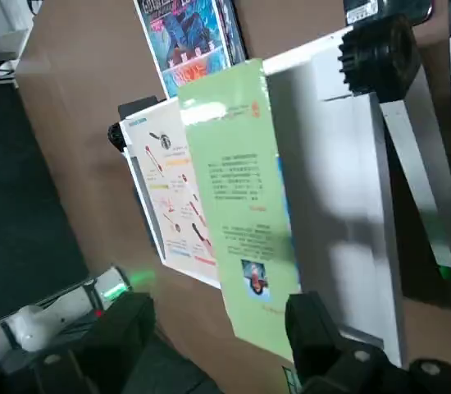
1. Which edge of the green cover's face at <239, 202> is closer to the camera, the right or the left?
right
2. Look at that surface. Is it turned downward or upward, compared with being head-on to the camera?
down
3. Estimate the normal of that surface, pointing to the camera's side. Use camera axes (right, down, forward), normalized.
x=-0.68, y=0.31, z=-0.67
